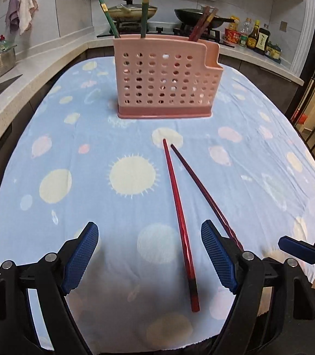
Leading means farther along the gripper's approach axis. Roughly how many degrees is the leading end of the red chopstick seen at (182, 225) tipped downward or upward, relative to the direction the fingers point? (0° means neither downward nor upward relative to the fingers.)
41° up.

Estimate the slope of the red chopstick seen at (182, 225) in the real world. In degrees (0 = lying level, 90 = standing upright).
1°.

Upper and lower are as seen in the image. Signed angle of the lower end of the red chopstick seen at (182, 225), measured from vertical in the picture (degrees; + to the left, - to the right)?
-11

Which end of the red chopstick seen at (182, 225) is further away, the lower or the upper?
Upper.

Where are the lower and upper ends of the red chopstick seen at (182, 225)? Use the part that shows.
(196, 312) and (163, 138)

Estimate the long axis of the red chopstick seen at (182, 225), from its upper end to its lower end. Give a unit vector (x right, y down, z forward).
[0.13, 0.83, -0.54]

